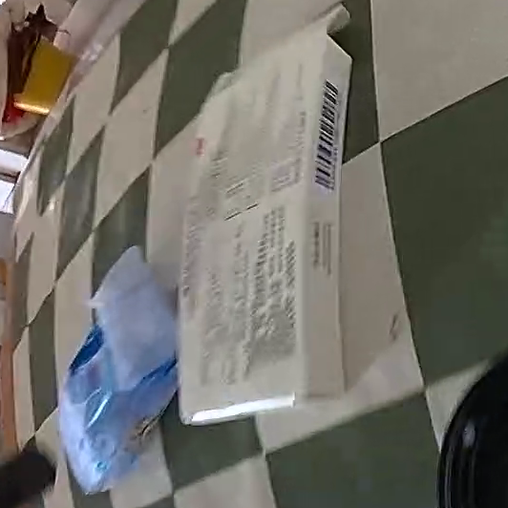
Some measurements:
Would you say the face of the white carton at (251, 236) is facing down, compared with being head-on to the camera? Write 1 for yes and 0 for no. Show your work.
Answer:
Normal (right, down, forward): [-0.76, -0.21, -0.62]
Result: 0
